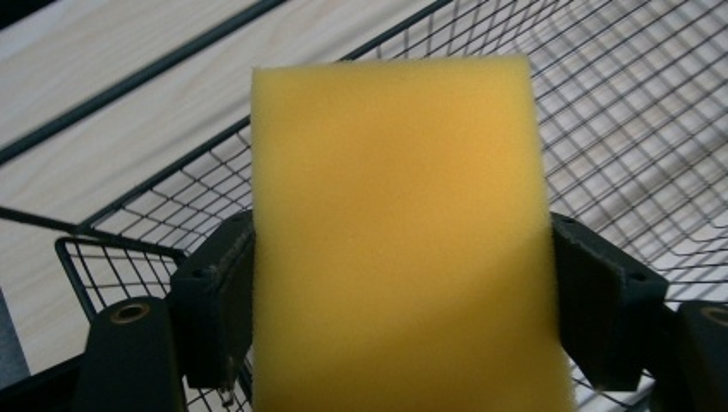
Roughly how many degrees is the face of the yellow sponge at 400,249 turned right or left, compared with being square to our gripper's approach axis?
0°
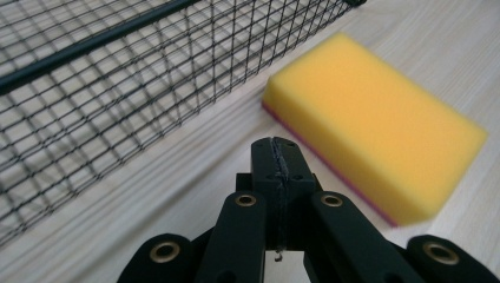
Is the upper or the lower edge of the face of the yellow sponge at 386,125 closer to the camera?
lower
